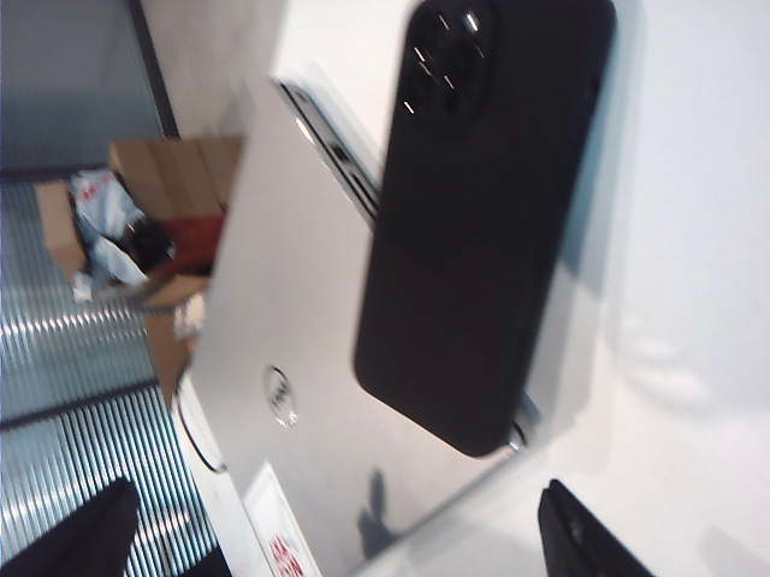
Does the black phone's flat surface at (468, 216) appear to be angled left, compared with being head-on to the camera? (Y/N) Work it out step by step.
Normal (right, down, forward): [-0.70, 0.08, -0.71]
Result: Y
